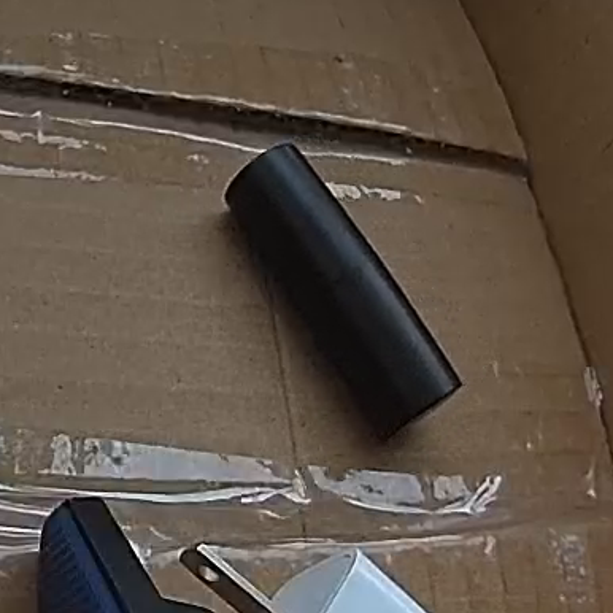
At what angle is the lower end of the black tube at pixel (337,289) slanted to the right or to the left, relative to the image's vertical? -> 35° right
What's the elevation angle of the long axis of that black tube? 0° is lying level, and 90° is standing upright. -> 0°
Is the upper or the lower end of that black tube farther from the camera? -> Upper
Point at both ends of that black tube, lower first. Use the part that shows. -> (422,419) and (245,162)
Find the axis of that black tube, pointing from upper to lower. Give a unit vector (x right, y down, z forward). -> x=0.57, y=0.80, z=-0.19
